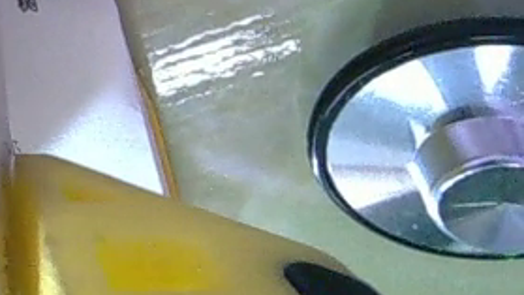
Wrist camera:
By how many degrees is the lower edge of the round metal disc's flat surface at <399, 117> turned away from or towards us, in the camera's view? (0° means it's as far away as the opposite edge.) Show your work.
Normal (right, down, forward): (0.04, 0.57, -0.82)
Result: 32 degrees away
